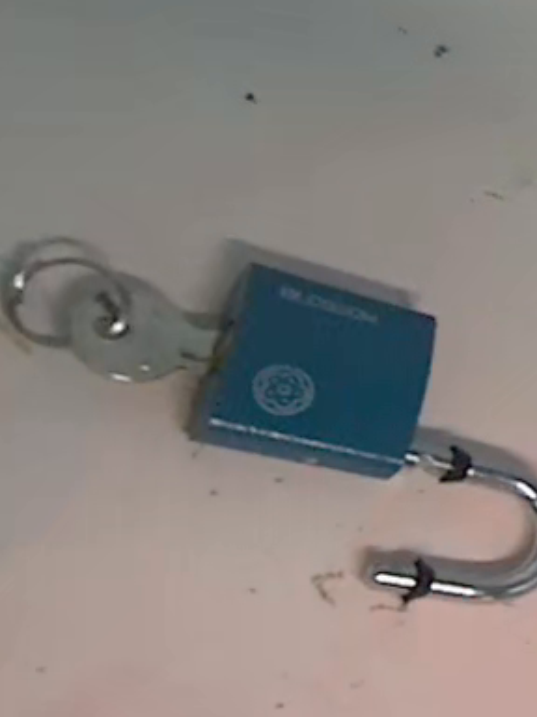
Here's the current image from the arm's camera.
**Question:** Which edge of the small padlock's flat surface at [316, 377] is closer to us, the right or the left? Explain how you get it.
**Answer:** Normal (right, down, forward): (0.30, -0.38, -0.87)
Result: the left edge

